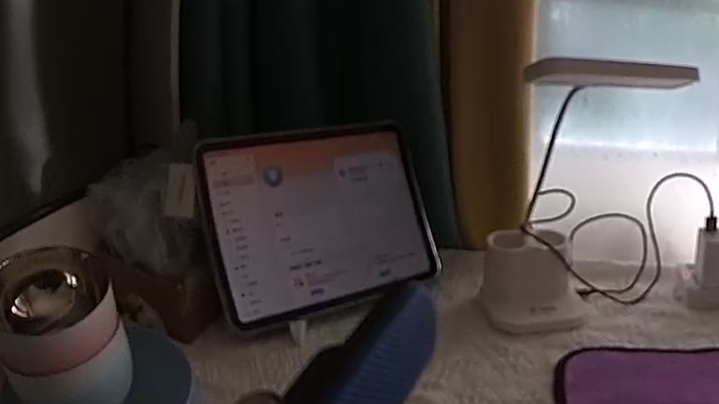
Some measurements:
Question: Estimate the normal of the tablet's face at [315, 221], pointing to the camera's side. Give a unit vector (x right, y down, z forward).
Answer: [0.39, -0.20, -0.90]

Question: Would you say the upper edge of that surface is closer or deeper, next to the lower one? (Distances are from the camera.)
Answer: Deeper

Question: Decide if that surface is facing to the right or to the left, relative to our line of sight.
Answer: Right

